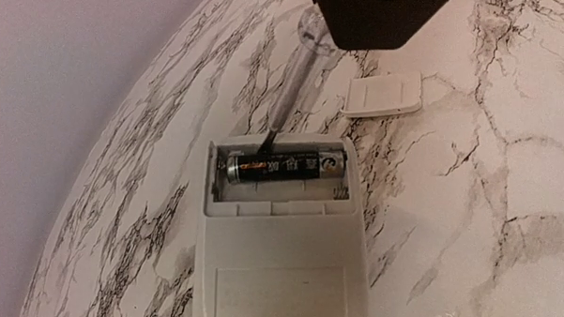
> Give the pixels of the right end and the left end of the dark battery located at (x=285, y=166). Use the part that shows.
(x=345, y=163) and (x=226, y=171)
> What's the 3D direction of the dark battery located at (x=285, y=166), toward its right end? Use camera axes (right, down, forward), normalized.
x=1.00, y=-0.07, z=0.01
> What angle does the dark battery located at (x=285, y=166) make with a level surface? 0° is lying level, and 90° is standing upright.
30°
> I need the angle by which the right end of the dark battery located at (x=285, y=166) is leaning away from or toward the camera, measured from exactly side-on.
away from the camera by 1°
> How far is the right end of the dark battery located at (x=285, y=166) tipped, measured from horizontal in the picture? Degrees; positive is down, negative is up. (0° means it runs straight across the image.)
-4
